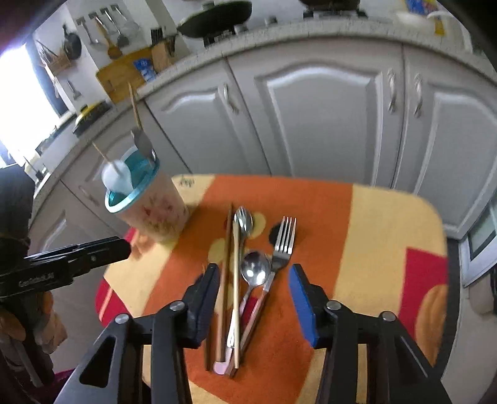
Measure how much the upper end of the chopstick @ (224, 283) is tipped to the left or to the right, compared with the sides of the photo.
right by 5°

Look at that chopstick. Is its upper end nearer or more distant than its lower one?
more distant

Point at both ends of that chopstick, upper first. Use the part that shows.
(231, 203) and (219, 361)

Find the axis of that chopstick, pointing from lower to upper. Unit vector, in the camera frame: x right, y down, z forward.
x=0.02, y=-0.73, z=0.69

